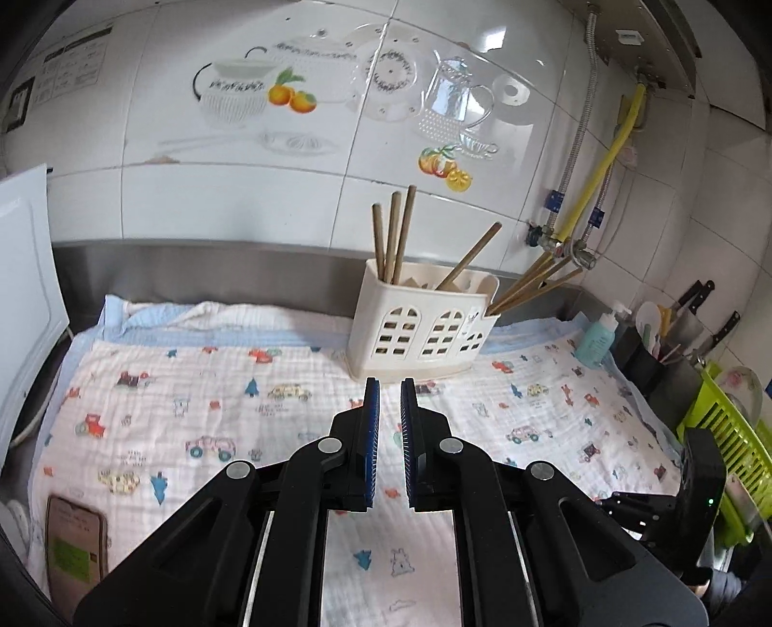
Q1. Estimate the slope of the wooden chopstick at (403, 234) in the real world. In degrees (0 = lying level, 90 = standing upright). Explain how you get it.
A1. Ends: lower (394, 284); upper (412, 184)
Axis, upper to lower (right, down, forward): [-0.12, 0.69, 0.71]
Up: [0.25, -0.82, -0.51]
Result: 75 degrees

